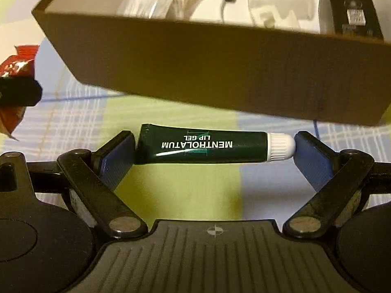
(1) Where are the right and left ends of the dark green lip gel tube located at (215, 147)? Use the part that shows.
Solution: (294, 147) and (136, 143)
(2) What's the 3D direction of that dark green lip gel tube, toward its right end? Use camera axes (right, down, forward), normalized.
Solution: [0.99, 0.04, -0.16]
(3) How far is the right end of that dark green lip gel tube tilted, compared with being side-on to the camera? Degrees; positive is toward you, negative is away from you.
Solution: 6
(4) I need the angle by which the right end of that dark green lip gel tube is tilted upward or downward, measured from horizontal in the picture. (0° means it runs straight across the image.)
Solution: 2 deg downward
